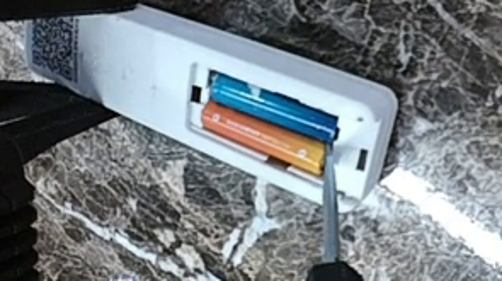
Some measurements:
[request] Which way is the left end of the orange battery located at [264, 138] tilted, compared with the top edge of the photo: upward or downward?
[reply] up
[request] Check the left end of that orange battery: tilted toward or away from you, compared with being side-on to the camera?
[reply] away
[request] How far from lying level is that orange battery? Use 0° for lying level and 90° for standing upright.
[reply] 1 deg
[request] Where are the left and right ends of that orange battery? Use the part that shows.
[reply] [202, 112] and [326, 163]
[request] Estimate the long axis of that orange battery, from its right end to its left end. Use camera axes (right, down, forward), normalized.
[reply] x=-0.84, y=-0.35, z=0.41
